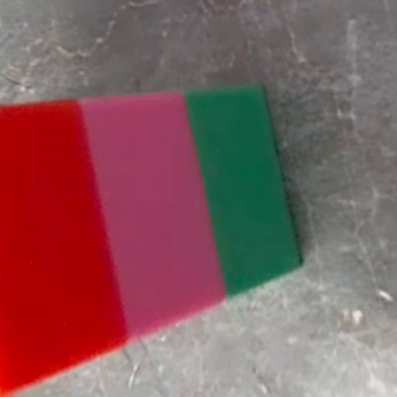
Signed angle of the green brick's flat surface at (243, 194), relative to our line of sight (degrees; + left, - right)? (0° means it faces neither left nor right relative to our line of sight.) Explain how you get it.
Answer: Normal (right, down, forward): (0.66, -0.16, -0.73)
Result: -46
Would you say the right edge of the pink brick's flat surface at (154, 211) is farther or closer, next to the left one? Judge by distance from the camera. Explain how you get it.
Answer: Normal (right, down, forward): (0.66, -0.17, -0.73)
Result: farther
